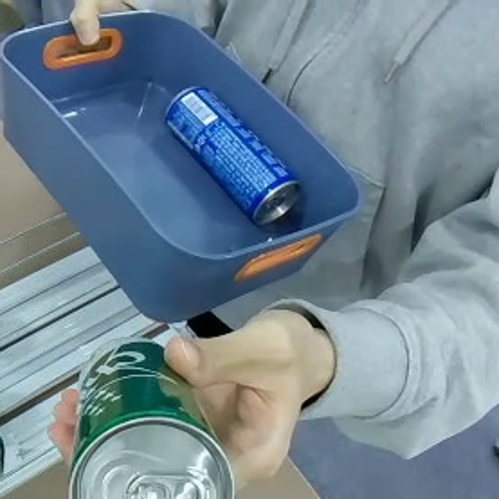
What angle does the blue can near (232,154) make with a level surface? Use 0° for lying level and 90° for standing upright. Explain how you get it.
Ends: upper (175,97); lower (286,212)
Axis, lower to upper (right, down, forward): [-0.60, -0.72, 0.36]
Up: [0.31, -0.61, -0.73]
Result: 1°
